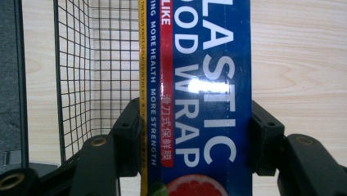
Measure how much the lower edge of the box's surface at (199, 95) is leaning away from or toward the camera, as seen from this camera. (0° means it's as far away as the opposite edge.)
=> Toward by 4 deg.
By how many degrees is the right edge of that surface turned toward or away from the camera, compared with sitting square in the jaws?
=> Away by 7 deg.
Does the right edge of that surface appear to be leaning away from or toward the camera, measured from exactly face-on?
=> Away.
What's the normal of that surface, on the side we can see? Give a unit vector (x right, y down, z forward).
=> (0.11, -0.05, -0.99)
